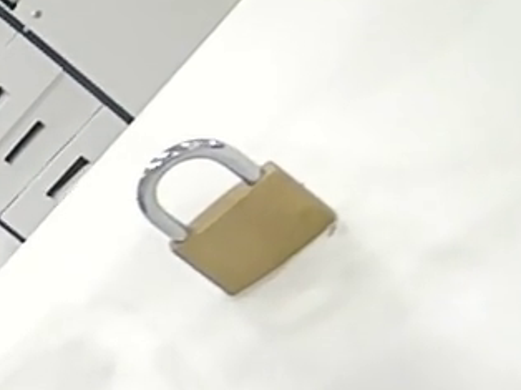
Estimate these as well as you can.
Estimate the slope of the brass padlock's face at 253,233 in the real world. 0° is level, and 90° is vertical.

86 degrees

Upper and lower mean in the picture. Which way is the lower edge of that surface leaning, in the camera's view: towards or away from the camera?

Away

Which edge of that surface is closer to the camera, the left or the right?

Left

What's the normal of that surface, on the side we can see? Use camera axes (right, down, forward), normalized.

x=0.17, y=0.39, z=-0.90

